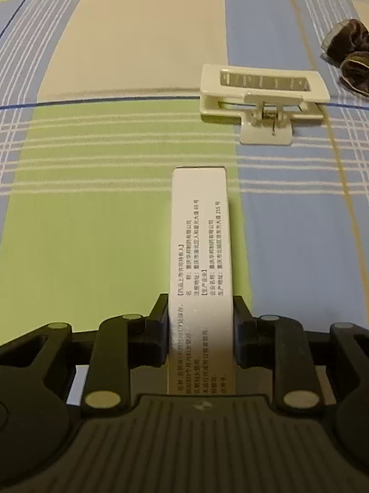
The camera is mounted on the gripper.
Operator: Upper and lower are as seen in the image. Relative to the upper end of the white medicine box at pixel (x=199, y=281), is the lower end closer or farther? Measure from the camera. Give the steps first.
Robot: Ends: lower (x=199, y=394); upper (x=199, y=166)
Axis, upper to lower (right, down, forward): x=-0.02, y=0.96, z=-0.28
Result: Closer
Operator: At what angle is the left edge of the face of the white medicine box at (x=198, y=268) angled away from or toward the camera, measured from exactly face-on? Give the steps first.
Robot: Normal (right, down, forward): x=-0.04, y=-0.28, z=-0.96
Result: 0°
